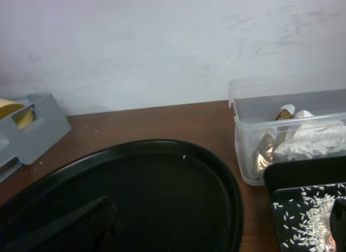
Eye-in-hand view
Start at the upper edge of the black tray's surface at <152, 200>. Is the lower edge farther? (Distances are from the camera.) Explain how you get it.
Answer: Normal (right, down, forward): [-0.23, -0.86, -0.46]
Result: no
